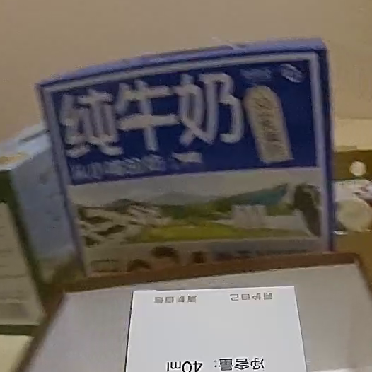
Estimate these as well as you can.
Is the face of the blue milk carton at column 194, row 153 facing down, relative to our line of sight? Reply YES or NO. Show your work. Normal (right, down, forward): [-0.22, 0.32, -0.92]
Result: YES
